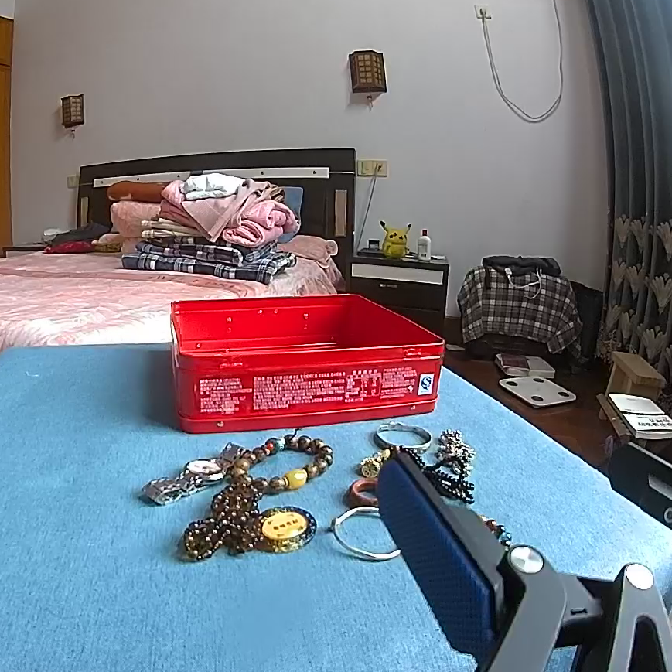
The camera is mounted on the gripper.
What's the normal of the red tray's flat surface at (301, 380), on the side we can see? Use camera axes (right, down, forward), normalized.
[0.35, 0.25, -0.90]
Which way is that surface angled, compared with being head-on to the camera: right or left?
Right.
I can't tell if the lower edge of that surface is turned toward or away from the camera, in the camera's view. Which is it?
Away.
